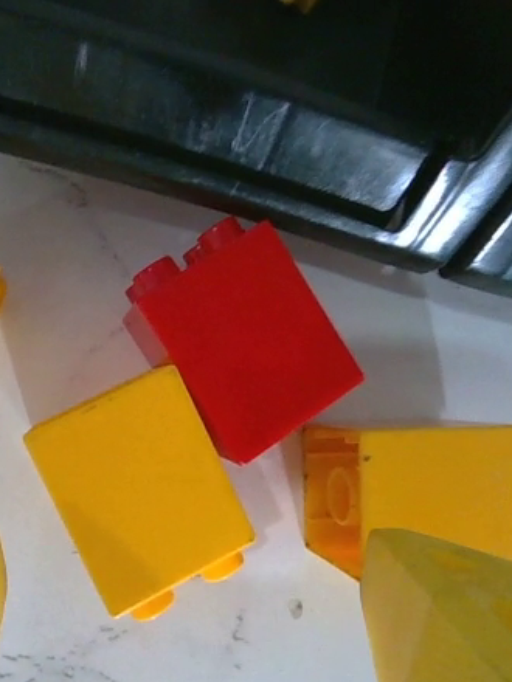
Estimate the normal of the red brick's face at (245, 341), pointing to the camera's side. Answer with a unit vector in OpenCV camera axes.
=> x=0.28, y=-0.08, z=-0.96
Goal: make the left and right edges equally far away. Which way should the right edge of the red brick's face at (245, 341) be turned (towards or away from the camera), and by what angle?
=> turn it 16° towards the camera
